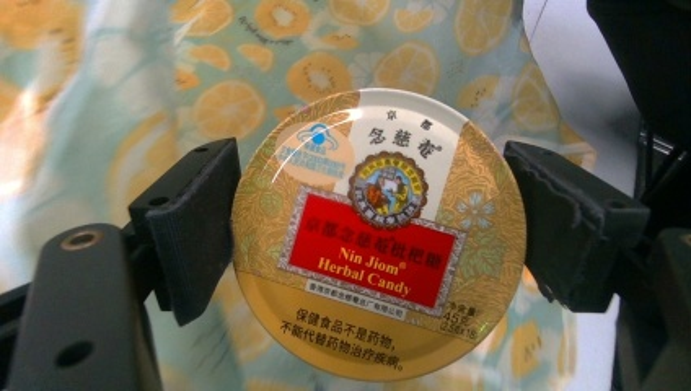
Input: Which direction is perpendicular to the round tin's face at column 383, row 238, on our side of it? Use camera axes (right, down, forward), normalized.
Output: (-0.08, 0.04, -1.00)
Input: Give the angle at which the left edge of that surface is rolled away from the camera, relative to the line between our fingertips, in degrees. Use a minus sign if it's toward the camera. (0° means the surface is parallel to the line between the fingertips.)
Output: 5
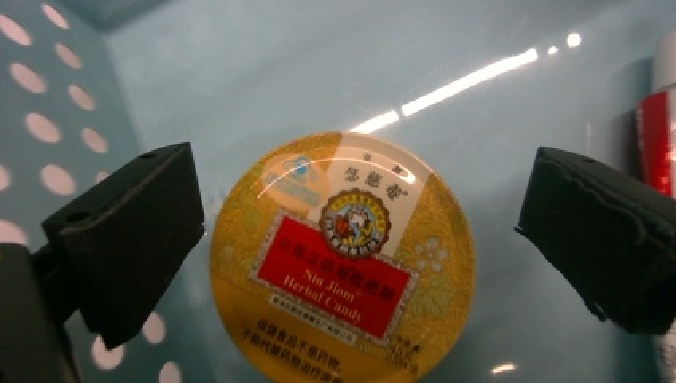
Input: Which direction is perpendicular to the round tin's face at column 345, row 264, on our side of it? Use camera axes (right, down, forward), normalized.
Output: (-0.12, -0.07, -0.99)
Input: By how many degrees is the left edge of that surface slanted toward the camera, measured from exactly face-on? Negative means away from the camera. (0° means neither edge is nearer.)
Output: -6
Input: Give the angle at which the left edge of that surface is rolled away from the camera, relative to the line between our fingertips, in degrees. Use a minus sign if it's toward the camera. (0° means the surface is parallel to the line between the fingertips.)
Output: 7
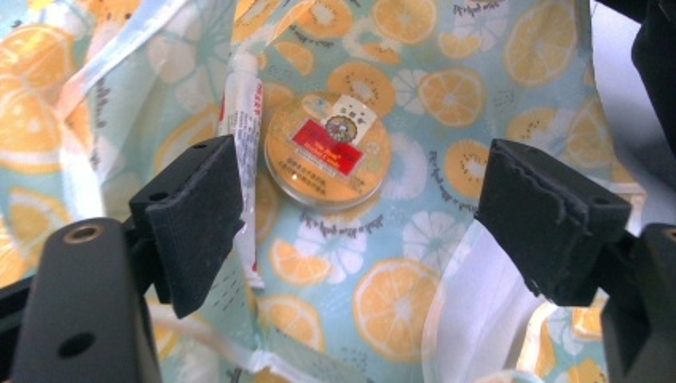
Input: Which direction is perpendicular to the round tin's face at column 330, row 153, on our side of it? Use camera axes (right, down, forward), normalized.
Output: (0.21, -0.39, -0.90)
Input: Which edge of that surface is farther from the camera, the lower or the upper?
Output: the upper edge
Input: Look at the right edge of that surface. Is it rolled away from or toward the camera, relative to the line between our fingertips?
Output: away from the camera
